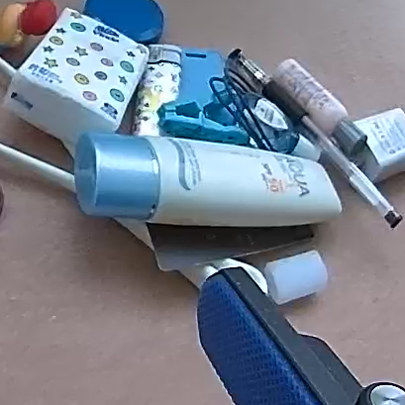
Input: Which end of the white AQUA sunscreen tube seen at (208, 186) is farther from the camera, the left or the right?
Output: right
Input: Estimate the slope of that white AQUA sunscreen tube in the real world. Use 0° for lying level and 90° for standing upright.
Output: 8°
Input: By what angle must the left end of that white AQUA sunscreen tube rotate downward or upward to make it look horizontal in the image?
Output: turn it 6° down
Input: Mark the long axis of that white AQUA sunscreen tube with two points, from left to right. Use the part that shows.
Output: (72, 171) and (342, 198)
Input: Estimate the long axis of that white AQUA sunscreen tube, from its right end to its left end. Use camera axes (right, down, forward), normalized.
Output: x=-0.87, y=-0.09, z=-0.48
